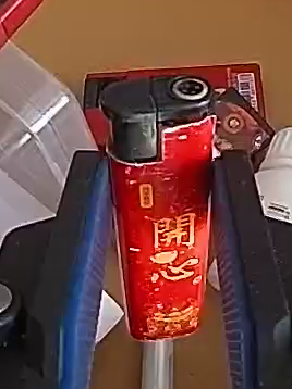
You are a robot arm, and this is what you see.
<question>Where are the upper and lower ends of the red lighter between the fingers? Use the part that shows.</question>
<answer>(157,74) and (166,339)</answer>
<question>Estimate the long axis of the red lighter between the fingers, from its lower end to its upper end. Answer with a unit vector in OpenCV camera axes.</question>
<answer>[-0.04, -0.71, -0.70]</answer>
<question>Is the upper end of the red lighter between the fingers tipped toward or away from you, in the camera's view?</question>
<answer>Toward me</answer>
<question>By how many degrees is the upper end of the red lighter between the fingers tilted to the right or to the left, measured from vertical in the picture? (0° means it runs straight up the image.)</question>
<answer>2° to the left</answer>
